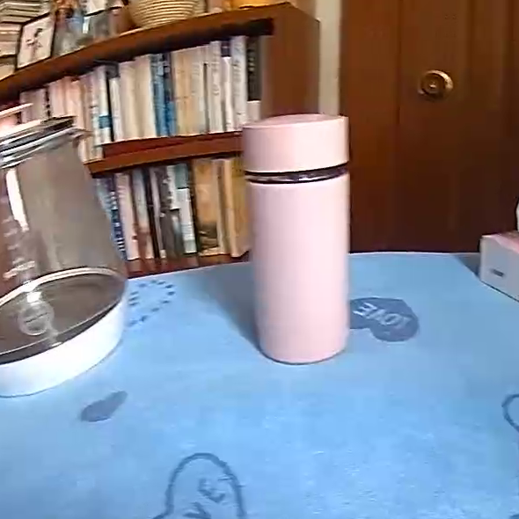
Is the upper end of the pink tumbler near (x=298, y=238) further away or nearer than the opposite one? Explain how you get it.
Ends: upper (x=300, y=115); lower (x=301, y=363)
Axis, lower to upper (right, down, forward): (-0.06, -0.94, -0.32)
Result: nearer
